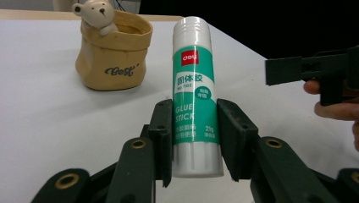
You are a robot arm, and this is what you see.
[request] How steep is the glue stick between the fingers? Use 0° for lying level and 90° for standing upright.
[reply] 26°
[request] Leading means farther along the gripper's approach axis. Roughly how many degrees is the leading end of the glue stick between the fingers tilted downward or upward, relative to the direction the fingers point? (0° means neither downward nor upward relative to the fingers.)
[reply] up by 49°
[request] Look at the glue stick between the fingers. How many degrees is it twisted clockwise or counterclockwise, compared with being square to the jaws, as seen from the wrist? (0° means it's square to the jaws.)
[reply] 0°
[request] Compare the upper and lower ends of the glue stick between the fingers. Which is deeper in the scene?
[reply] upper
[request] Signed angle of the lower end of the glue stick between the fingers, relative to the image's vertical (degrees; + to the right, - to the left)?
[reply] 2
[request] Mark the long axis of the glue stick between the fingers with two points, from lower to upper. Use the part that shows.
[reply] (196, 177) and (191, 16)
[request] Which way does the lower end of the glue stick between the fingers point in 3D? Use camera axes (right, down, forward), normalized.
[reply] (-0.01, 0.92, -0.40)
